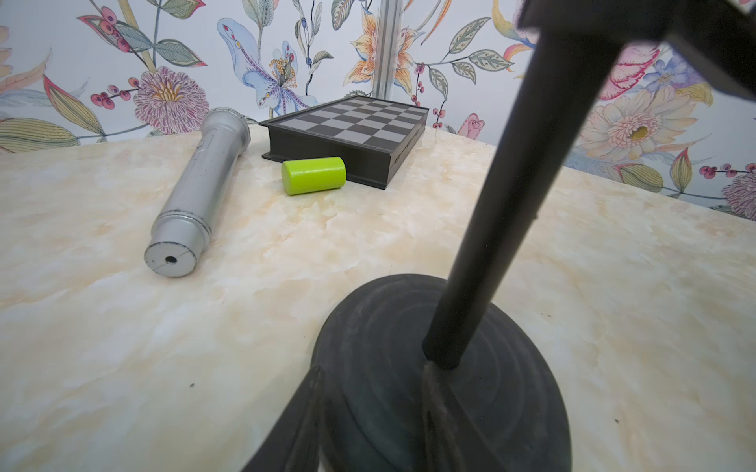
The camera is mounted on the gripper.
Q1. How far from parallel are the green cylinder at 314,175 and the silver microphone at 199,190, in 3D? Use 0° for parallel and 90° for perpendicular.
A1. 76 degrees.

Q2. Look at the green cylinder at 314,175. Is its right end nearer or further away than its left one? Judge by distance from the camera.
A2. Further away.

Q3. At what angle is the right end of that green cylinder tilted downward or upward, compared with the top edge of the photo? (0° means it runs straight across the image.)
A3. 6 degrees up.

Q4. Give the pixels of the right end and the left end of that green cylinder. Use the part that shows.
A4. 345,171 and 282,179

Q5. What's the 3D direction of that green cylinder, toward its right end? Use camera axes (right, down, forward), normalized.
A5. (0.85, -0.20, 0.48)

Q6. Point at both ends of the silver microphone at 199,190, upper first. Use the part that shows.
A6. 233,109 and 164,275

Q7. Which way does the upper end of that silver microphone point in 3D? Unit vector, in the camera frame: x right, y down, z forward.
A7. (-0.27, -0.63, 0.73)

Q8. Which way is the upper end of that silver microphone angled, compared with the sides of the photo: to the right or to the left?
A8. Right.

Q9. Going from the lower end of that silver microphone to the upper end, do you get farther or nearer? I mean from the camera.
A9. Farther.

